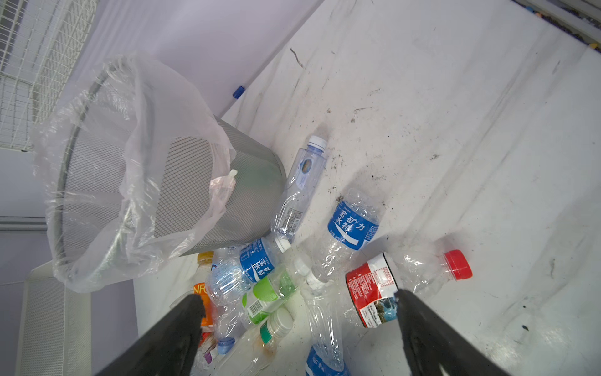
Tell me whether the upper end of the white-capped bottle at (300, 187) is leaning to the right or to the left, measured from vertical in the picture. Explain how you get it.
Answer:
Ends: upper (320, 137); lower (280, 238)
Result: Right
